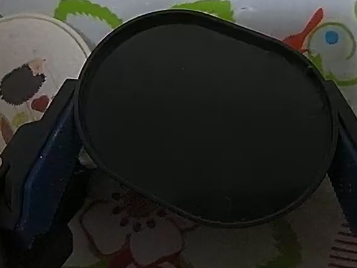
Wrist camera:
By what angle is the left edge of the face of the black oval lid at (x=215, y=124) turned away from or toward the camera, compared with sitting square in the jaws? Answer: 7° away from the camera
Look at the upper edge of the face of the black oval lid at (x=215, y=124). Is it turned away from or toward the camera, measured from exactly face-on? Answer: Away from the camera
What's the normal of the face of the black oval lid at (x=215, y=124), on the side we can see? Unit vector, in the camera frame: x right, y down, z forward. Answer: x=-0.16, y=-0.29, z=-0.94
